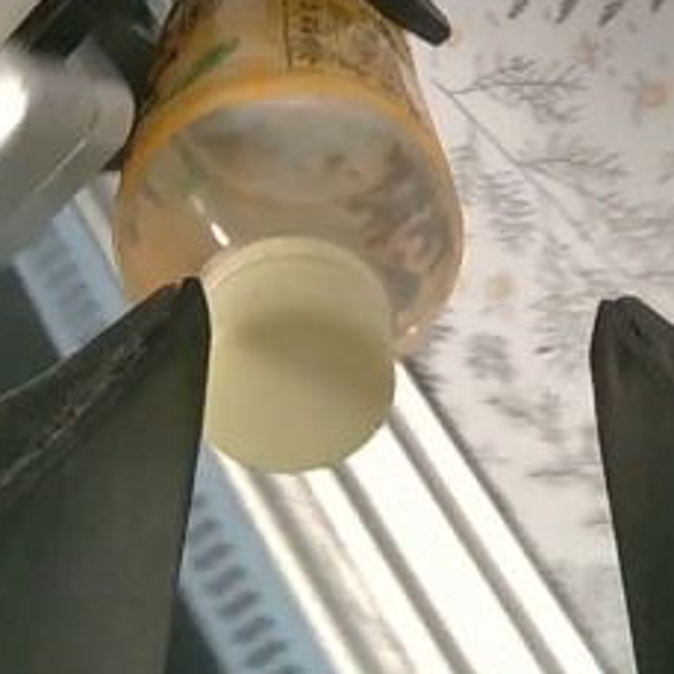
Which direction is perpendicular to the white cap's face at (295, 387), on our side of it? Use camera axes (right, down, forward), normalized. [0.04, 0.38, -0.92]
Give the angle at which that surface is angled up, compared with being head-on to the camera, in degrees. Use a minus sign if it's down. -25
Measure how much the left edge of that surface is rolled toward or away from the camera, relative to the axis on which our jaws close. 6° toward the camera.
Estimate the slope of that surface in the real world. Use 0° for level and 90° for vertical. 37°.
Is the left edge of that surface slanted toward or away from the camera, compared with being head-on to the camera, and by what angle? 1° toward the camera.
